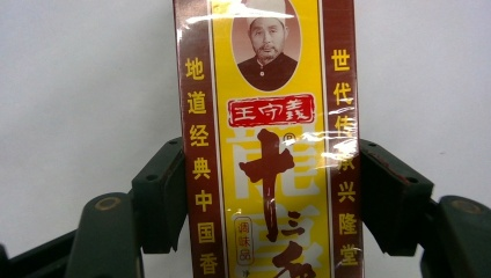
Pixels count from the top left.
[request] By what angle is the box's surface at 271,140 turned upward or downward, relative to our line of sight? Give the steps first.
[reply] Normal (right, down, forward): (-0.01, 0.05, -1.00)
Result: 3° downward.
